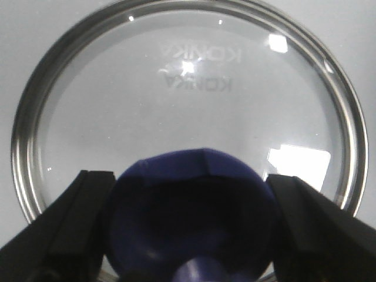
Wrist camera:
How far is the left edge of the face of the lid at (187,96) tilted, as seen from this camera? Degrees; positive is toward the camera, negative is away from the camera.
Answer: 0
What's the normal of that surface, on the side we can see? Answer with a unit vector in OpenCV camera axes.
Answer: x=-0.01, y=0.27, z=-0.96
